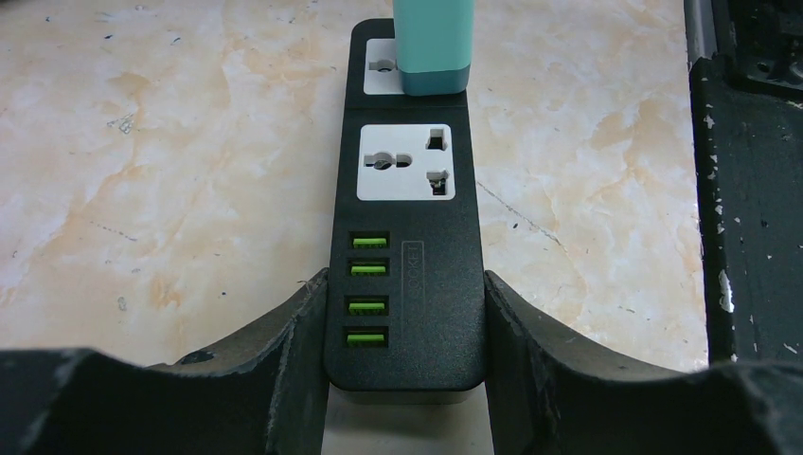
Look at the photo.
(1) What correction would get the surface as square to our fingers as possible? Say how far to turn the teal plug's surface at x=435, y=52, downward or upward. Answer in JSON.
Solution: {"turn": "up", "degrees": 2}
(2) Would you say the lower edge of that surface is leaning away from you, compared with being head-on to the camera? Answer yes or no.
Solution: yes
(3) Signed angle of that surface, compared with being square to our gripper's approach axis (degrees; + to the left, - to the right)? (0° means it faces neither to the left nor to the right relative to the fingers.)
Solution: 1
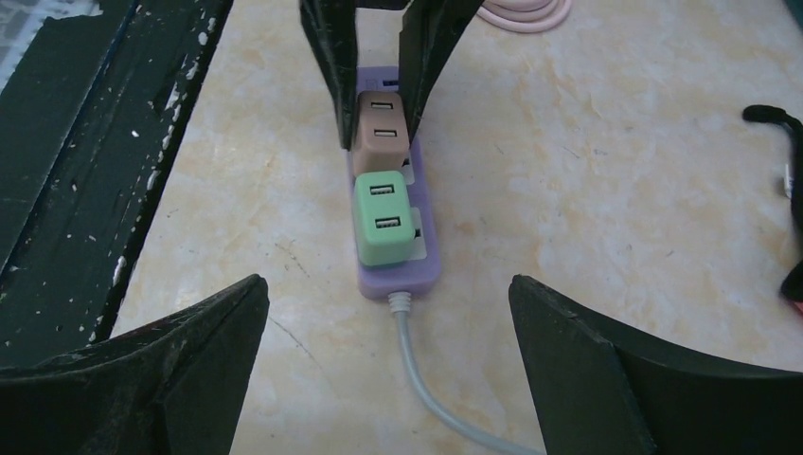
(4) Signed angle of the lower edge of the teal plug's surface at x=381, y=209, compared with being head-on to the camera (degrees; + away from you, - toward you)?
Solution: -21
